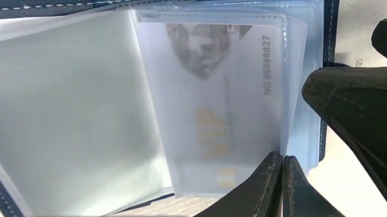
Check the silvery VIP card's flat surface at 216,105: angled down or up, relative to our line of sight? Down
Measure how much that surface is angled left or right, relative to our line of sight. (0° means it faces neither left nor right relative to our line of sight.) 15° left
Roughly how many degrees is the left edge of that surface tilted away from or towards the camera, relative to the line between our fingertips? 0°
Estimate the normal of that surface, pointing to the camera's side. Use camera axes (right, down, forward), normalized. (-0.28, 0.46, -0.85)
